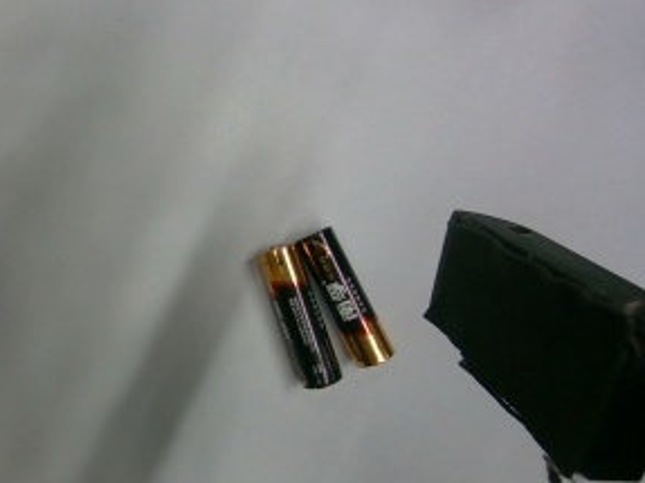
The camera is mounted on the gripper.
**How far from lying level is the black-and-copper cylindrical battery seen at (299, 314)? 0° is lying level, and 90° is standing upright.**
1 deg

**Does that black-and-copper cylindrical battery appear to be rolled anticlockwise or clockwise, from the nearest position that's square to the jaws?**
anticlockwise

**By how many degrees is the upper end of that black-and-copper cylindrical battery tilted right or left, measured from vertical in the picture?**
left by 19 deg

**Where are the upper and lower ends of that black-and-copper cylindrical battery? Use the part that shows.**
(275, 246) and (324, 386)

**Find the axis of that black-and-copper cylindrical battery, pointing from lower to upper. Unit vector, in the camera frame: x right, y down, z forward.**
(-0.32, -0.95, -0.04)

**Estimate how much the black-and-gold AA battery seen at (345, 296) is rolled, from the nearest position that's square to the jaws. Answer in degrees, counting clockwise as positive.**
-28

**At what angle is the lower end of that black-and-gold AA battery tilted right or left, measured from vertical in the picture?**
right by 27 deg

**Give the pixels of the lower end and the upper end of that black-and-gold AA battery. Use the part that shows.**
(379, 363) and (314, 234)

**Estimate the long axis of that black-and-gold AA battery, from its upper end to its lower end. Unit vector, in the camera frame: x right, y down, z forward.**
(0.44, 0.90, 0.07)

